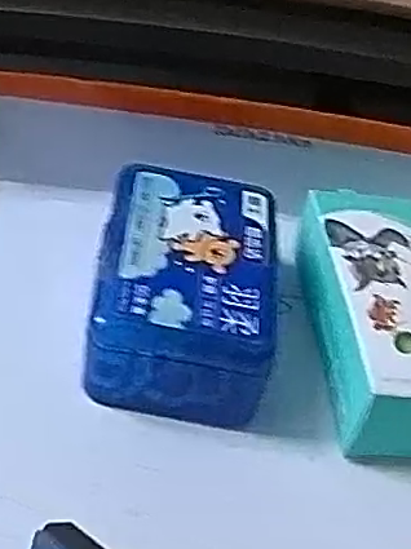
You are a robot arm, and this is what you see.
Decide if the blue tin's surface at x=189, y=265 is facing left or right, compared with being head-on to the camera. right
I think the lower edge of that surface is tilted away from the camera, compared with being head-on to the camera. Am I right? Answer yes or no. no
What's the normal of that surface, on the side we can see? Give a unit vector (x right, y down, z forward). [0.18, -0.75, -0.63]
